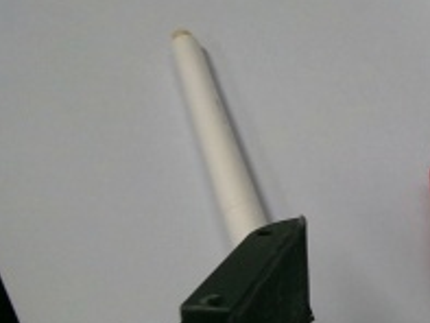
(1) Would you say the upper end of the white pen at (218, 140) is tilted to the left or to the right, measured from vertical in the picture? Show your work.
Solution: Ends: upper (180, 30); lower (254, 239)
Result: Left
